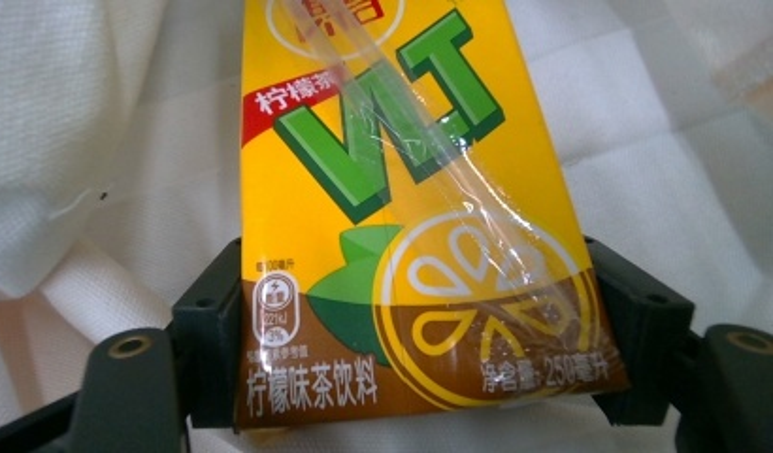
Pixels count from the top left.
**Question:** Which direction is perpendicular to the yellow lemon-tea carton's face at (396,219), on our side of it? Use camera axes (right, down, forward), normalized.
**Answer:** [0.02, -0.35, -0.94]

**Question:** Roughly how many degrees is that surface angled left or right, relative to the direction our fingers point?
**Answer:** Left by 1°

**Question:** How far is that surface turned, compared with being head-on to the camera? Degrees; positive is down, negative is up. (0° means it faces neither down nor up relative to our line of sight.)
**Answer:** -21

